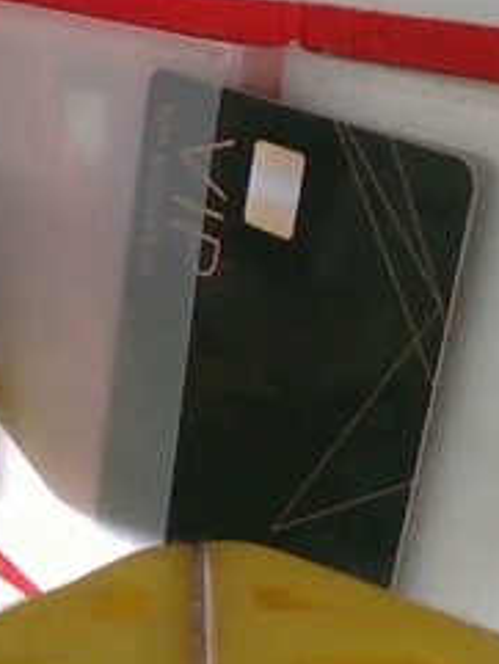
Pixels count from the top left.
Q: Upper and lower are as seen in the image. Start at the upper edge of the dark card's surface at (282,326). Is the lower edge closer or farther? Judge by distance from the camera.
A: Farther.
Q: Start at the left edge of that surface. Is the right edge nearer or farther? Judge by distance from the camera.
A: Nearer.
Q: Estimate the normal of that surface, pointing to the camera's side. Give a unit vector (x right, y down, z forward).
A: x=-0.61, y=0.18, z=-0.77
